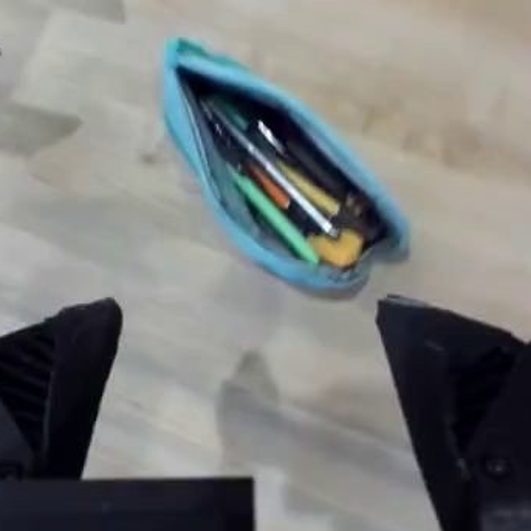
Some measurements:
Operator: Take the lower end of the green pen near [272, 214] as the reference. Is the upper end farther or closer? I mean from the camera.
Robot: farther
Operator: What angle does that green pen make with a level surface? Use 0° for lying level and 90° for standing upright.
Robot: 4 degrees
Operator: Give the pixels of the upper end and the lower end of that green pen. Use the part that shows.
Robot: [226, 164] and [317, 263]
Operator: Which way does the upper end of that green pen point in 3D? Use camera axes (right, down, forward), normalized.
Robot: (-0.66, -0.74, 0.11)
